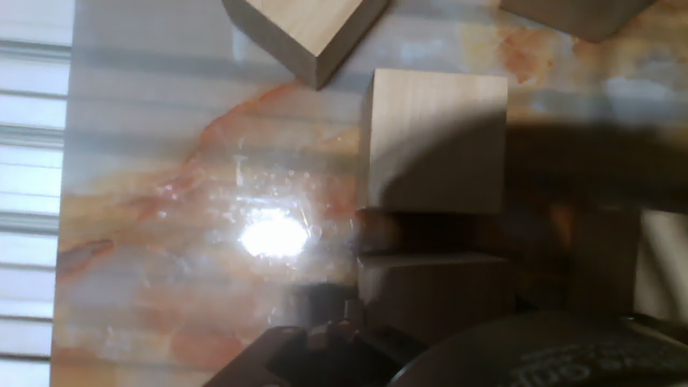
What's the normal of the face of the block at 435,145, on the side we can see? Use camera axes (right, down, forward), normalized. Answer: x=0.04, y=-0.04, z=-1.00
